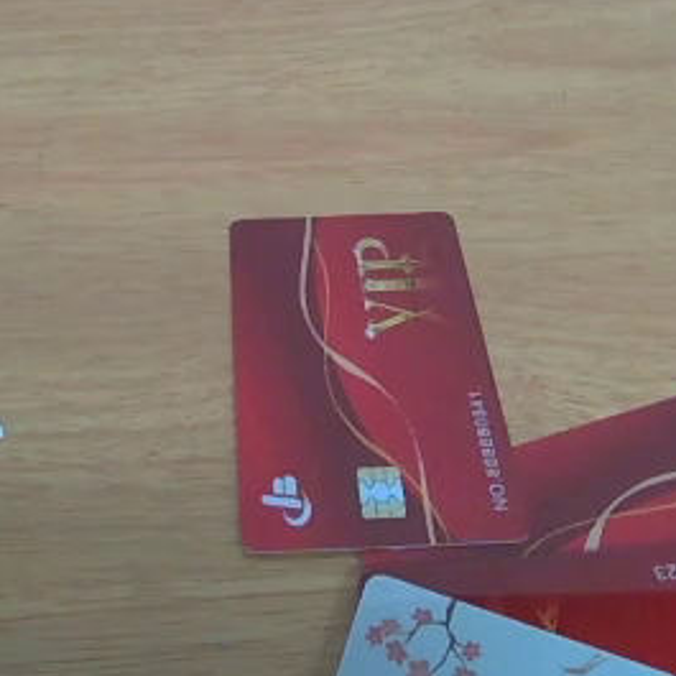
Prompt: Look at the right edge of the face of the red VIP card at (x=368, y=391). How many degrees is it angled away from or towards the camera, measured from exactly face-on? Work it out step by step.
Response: Normal (right, down, forward): [0.06, -0.61, -0.79]
Result: away from the camera by 6 deg

